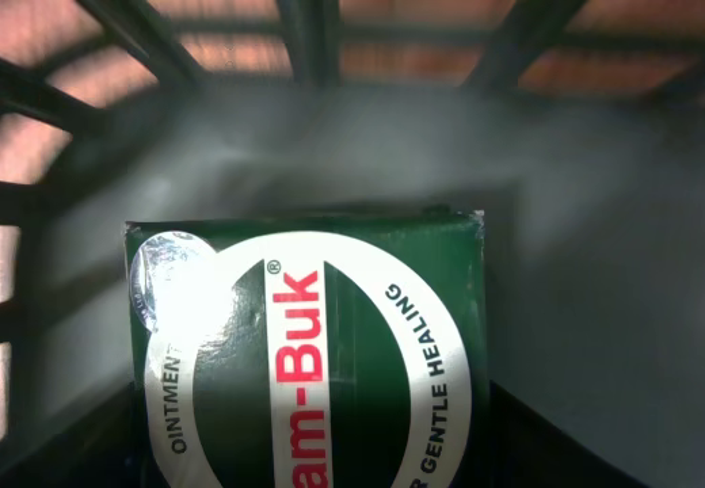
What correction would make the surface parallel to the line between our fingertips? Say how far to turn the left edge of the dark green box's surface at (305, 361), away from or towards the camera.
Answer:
turn it towards the camera by 1°
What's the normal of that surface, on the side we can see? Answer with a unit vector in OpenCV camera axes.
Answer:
[0.09, 0.00, -1.00]
